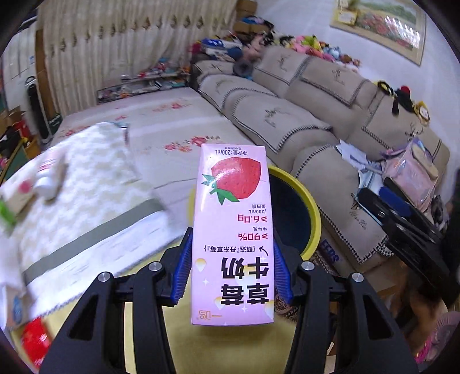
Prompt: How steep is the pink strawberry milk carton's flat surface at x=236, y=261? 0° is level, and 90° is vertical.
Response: 23°.

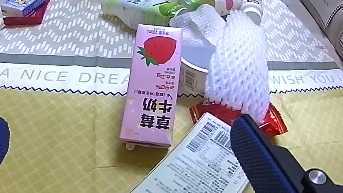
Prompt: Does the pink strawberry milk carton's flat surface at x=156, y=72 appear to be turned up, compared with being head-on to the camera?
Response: Yes.

